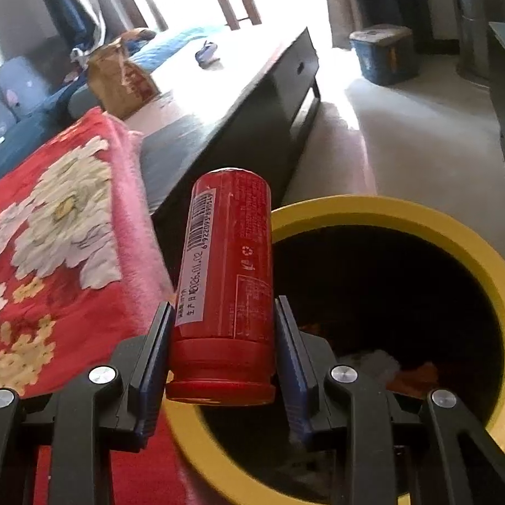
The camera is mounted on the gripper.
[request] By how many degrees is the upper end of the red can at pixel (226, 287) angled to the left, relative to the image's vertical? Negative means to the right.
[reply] -2
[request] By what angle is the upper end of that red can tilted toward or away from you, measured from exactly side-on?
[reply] away from me by 30 degrees
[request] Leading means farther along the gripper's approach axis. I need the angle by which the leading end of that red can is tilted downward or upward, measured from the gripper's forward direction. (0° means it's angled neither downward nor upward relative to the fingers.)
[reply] upward by 40 degrees
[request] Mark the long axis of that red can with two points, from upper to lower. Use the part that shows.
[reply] (230, 168) and (220, 405)
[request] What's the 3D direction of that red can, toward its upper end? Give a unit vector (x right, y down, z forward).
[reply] x=-0.01, y=-0.85, z=0.53
